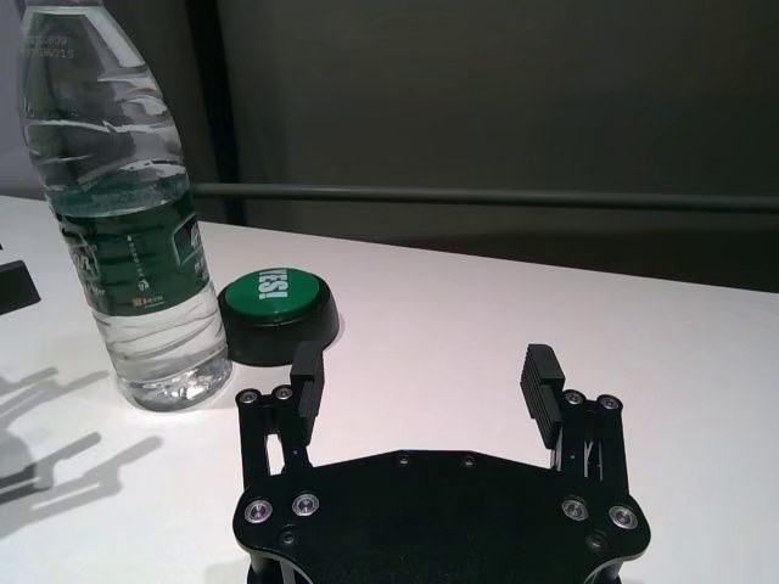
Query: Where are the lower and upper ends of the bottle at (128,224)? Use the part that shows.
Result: (187,406) and (56,0)
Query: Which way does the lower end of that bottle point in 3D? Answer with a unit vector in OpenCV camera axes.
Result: [0.03, 0.87, 0.49]
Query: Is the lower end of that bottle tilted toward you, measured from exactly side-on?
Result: No.
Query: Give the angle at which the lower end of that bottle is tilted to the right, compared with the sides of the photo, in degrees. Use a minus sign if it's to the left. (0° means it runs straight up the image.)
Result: 18
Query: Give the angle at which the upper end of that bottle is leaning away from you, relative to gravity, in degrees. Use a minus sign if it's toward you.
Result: 2
